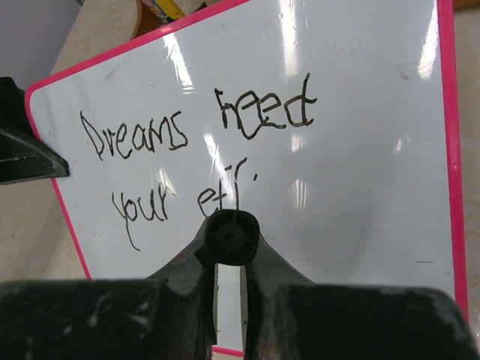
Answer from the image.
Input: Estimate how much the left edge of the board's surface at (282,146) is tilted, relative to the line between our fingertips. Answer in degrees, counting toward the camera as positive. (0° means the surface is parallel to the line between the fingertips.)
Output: -25
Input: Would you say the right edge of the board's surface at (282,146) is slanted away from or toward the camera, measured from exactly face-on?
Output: toward the camera
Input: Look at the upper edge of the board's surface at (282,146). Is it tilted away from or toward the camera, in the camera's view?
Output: toward the camera
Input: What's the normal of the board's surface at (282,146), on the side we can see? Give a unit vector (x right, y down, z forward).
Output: x=-0.41, y=0.26, z=-0.87
